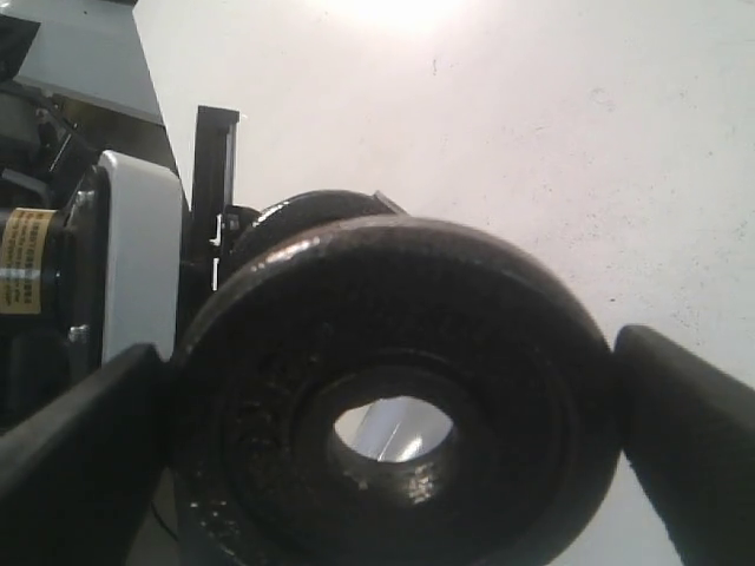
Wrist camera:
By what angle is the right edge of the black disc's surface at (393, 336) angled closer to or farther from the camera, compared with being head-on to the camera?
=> 3 degrees farther
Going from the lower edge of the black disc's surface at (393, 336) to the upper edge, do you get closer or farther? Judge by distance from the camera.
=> closer
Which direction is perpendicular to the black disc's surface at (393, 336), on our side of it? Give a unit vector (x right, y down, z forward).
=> x=0.02, y=0.22, z=-0.98
